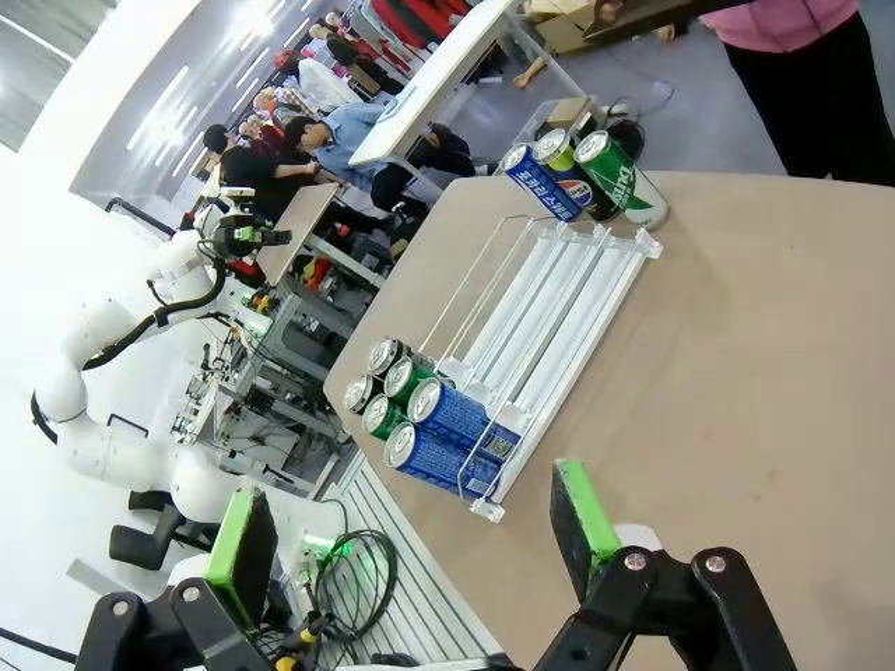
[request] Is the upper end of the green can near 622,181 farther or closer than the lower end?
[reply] closer
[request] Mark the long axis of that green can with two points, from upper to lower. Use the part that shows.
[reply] 582,139 and 660,224
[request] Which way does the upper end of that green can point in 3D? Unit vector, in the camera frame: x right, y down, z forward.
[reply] [-0.75, -0.52, -0.41]
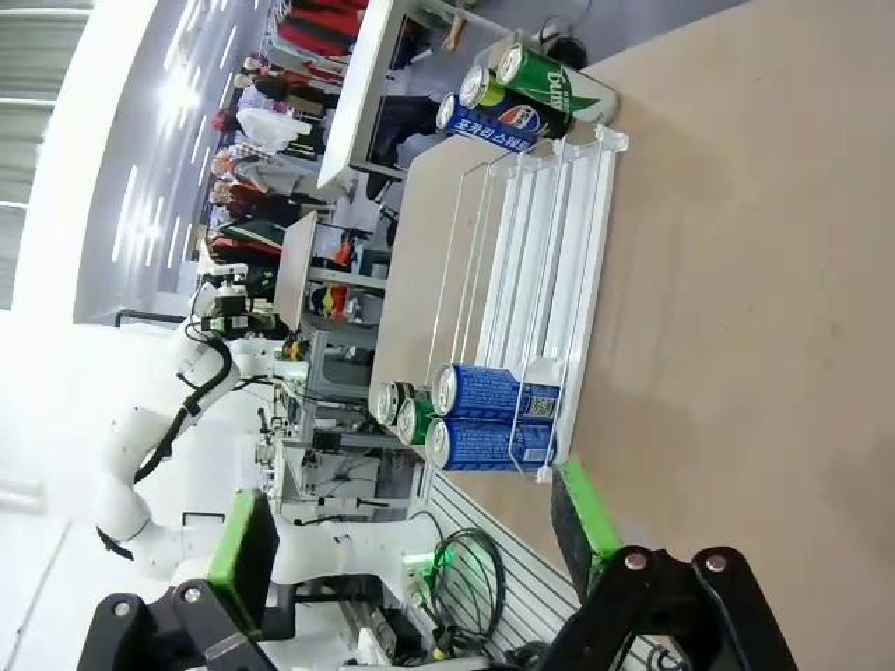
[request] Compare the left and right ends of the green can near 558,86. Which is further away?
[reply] the right end
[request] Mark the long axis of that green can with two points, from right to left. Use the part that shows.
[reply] 615,113 and 500,62
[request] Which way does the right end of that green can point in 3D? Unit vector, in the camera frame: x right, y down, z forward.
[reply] [0.92, 0.18, 0.35]
